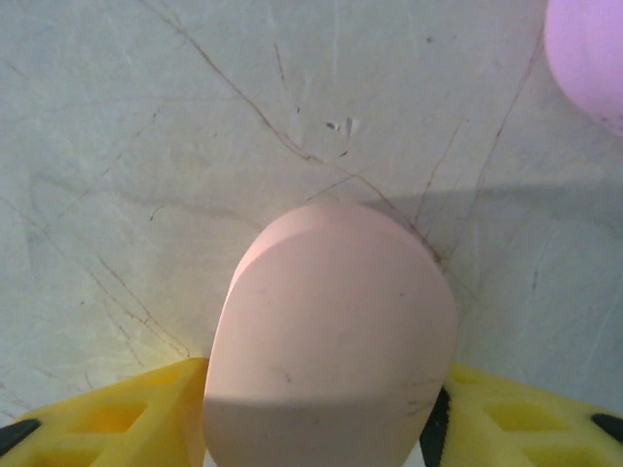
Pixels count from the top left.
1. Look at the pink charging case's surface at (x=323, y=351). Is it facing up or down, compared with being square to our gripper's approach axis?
up
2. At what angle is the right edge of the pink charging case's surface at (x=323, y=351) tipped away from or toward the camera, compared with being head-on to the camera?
4° away
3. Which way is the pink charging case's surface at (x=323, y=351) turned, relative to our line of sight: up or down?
down
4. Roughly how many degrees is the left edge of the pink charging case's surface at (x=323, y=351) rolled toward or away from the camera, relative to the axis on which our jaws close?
2° toward
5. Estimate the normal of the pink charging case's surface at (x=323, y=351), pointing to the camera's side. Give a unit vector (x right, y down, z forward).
[0.04, 0.24, -0.97]
